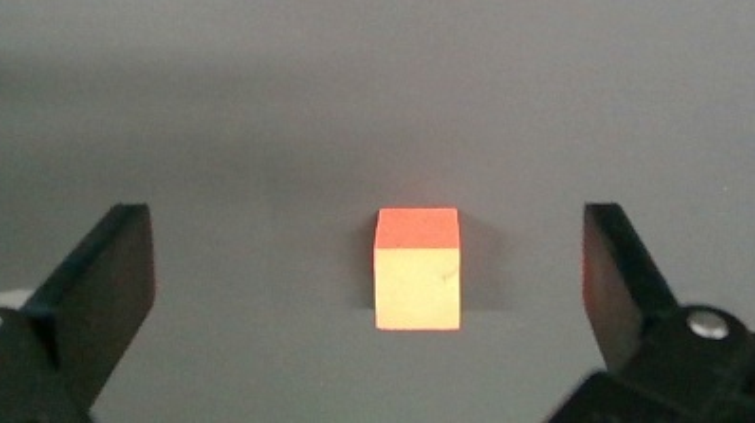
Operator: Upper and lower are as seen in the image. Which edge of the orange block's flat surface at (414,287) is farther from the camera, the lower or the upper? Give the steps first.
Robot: Normal (right, down, forward): (-0.14, 0.42, -0.90)
Result: lower
